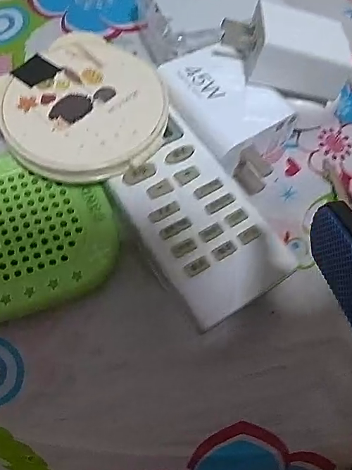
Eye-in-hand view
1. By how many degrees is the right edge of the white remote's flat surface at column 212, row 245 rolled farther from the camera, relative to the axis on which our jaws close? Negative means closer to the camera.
0
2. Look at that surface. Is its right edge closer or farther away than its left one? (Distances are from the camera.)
Farther away
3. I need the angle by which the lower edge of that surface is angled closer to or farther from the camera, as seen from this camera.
23 degrees closer to the camera
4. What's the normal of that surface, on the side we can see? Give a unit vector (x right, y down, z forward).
[0.10, -0.40, -0.91]
